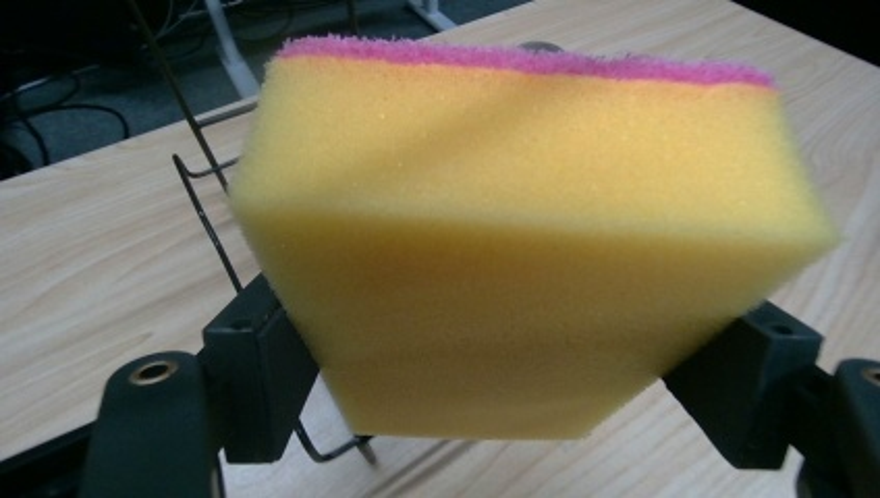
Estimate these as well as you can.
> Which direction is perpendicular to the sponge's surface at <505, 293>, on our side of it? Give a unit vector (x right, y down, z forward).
[-0.03, 0.83, -0.56]
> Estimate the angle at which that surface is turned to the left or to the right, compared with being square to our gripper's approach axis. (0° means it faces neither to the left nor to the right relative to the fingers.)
2° left.
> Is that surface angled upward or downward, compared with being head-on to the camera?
Down.
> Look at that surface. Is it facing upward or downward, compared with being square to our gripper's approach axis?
Down.
